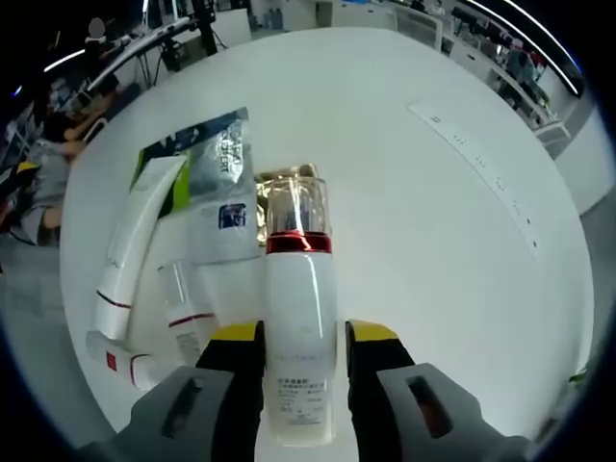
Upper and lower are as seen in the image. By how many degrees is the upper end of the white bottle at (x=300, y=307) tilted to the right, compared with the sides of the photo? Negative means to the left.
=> -1
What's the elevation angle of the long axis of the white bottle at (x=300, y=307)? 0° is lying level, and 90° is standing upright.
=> 3°.
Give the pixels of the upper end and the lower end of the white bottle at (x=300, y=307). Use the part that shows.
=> (x=299, y=164) and (x=303, y=446)
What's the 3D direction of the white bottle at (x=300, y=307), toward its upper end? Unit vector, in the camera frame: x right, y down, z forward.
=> (-0.02, -0.92, 0.40)
